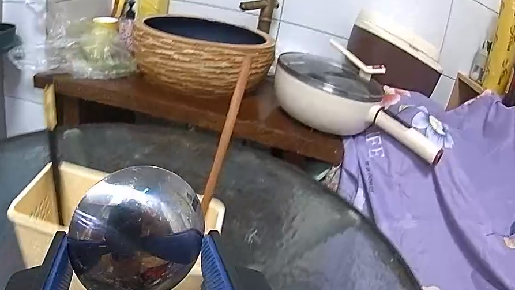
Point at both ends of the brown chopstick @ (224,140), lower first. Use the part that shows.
(197,225) and (248,55)

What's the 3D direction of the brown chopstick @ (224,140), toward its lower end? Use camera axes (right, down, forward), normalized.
(-0.30, 0.96, 0.00)

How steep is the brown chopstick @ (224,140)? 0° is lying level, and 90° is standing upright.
63°

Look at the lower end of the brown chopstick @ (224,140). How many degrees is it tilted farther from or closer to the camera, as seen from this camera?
1° farther

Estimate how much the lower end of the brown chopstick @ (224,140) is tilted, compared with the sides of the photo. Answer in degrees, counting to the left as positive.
17

